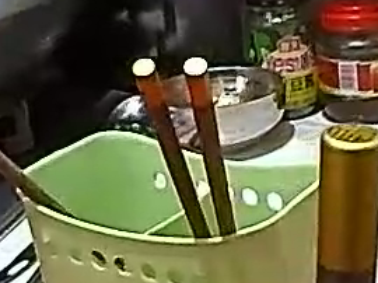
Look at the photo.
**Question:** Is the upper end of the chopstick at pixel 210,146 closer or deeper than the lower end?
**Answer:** Closer.

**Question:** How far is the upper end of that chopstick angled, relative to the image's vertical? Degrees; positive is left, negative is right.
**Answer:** 12

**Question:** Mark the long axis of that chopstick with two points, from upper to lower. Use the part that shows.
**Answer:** 192,56 and 229,236

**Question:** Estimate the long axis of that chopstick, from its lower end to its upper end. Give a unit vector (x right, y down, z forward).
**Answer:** (-0.14, -0.60, -0.79)

